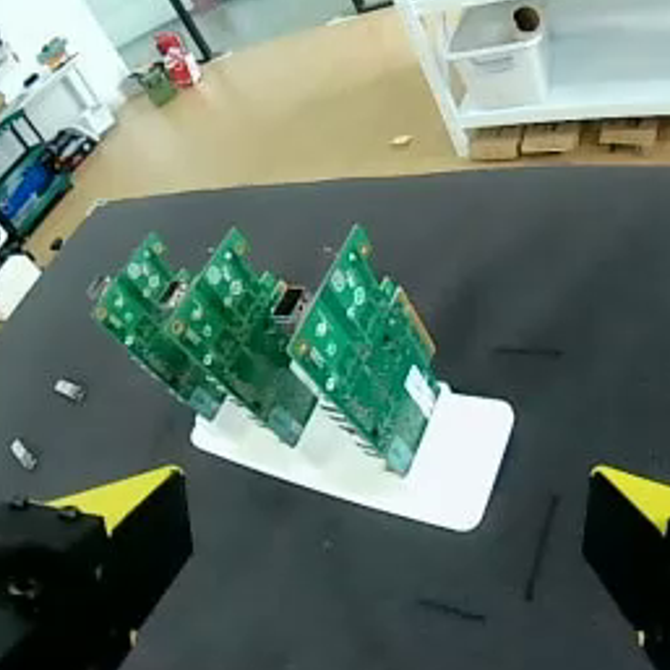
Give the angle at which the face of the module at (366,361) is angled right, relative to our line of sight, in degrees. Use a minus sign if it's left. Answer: 57
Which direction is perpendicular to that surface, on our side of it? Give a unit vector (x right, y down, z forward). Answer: [0.80, 0.09, -0.60]
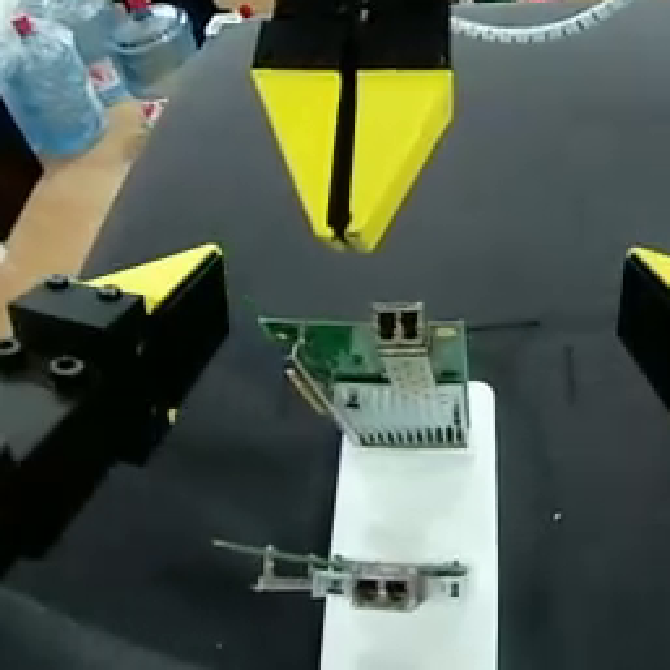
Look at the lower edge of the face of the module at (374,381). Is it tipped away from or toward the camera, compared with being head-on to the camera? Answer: Away
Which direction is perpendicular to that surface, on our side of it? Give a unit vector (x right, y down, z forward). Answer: [-0.15, 0.87, -0.47]
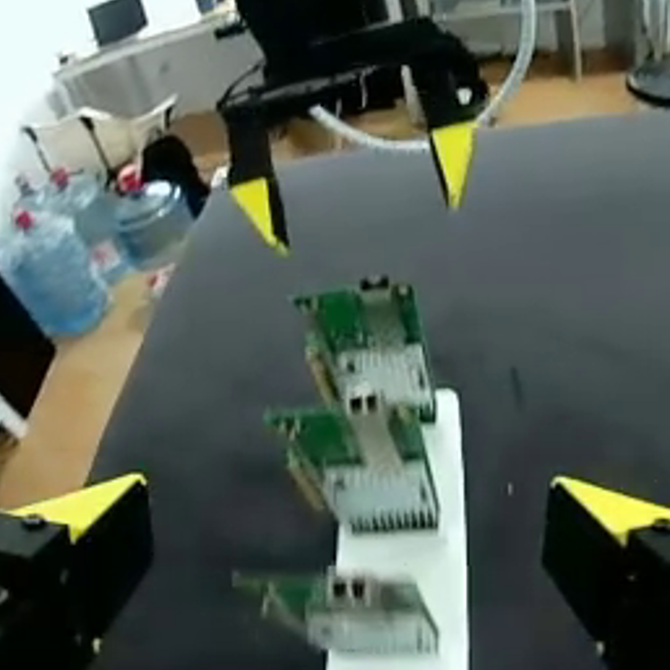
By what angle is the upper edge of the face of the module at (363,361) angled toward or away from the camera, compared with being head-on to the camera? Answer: Toward by 46°
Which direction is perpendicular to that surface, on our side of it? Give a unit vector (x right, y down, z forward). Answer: [-0.12, 0.68, -0.73]
